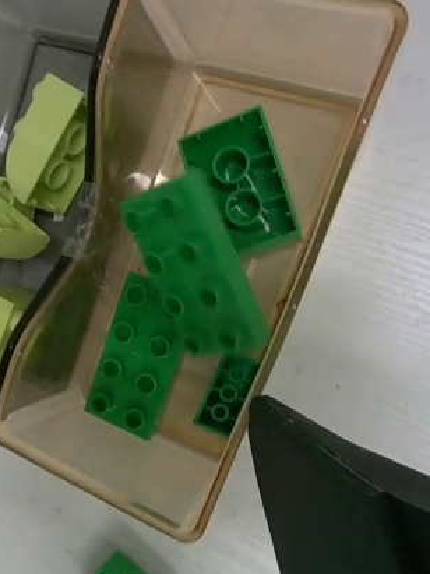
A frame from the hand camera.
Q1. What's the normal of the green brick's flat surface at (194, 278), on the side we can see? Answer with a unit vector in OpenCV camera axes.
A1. (-0.28, 0.32, -0.91)

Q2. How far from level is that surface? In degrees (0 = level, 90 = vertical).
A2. 20°

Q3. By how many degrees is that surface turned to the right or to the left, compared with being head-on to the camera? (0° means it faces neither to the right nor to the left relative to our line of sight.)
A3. Left by 19°

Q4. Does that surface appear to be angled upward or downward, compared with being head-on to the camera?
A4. Down

